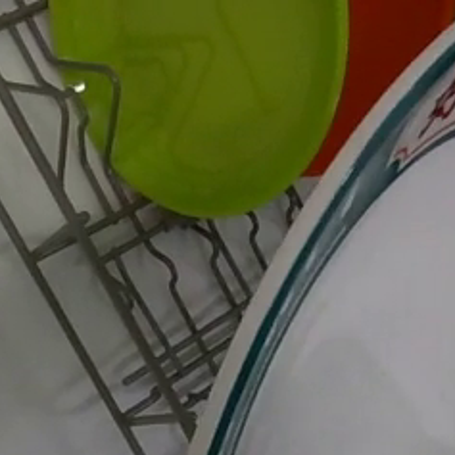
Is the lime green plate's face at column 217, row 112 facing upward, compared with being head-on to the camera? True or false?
false
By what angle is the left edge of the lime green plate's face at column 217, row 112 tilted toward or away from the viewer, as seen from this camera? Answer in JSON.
{"direction": "away", "degrees": 36}
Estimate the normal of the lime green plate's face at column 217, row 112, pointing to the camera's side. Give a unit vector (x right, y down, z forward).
x=-0.58, y=0.26, z=-0.77
